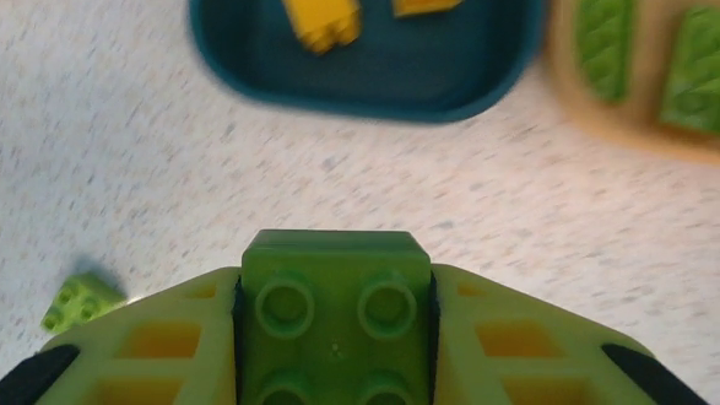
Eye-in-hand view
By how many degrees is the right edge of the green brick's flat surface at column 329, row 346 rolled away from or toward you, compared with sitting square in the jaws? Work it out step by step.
Normal (right, down, forward): x=0.05, y=0.11, z=-0.99
Line between the fingertips: x=1.00, y=-0.01, z=0.05
Result: 0°
